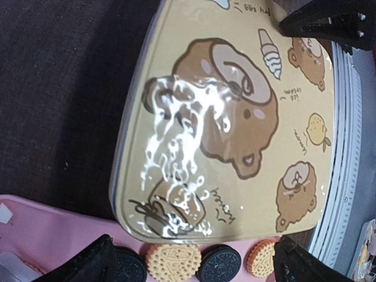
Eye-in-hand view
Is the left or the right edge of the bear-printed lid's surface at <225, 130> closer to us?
the left edge
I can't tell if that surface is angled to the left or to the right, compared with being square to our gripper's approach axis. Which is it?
to the right
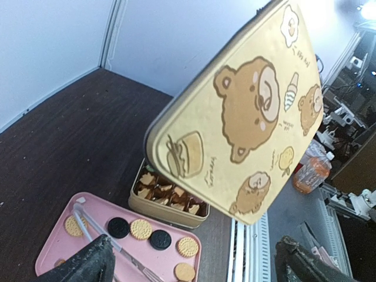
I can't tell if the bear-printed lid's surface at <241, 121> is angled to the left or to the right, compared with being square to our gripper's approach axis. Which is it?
to the right
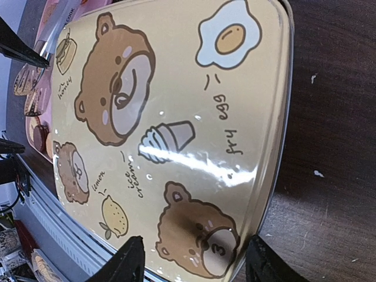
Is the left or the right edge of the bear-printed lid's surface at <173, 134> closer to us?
the right edge
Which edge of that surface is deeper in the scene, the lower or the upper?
the lower edge
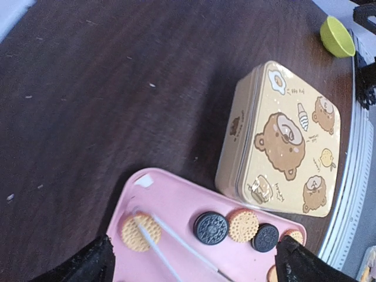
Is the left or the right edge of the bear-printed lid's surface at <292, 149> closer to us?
the left edge
